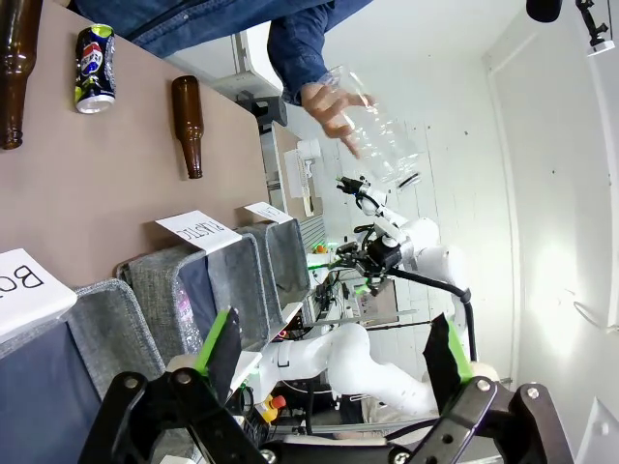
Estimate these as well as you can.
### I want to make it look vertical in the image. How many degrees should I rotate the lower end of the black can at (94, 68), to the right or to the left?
0 degrees

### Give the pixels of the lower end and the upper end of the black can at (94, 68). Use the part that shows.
(95, 113) and (95, 24)

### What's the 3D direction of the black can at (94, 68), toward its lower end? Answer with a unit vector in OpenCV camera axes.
(0.15, 0.98, 0.10)

